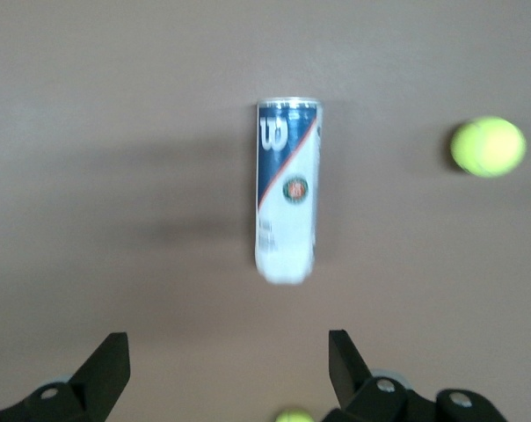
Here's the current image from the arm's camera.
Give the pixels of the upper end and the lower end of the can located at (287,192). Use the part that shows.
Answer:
(293,97) and (282,284)
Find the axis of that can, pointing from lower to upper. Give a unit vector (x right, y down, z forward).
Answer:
x=0.04, y=-0.96, z=-0.27
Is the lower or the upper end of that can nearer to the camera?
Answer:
The upper end.
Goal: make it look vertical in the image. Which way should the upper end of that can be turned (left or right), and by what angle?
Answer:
Turn it 3 deg left.
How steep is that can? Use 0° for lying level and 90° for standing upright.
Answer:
0 deg.
